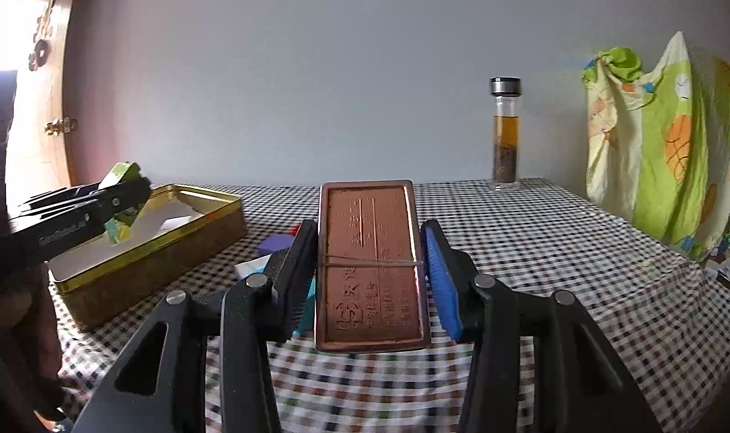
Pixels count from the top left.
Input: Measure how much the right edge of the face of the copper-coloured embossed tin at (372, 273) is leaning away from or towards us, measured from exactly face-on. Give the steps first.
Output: Normal (right, down, forward): [-0.02, -0.47, -0.88]
Result: 0°
